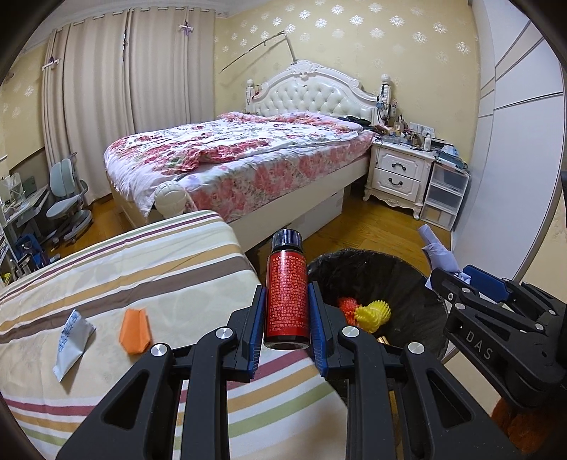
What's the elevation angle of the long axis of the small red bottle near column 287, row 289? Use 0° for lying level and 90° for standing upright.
15 degrees
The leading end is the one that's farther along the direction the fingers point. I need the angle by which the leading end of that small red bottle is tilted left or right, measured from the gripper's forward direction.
1 degree left
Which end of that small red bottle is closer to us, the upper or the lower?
Lower
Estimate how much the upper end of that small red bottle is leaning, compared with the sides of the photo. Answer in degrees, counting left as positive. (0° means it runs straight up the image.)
1
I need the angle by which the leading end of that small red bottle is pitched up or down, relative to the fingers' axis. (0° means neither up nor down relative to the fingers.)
36 degrees up
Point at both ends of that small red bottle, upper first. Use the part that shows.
column 286, row 228 and column 288, row 350
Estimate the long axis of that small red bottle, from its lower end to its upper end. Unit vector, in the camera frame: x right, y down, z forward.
[0.00, -0.76, 0.65]
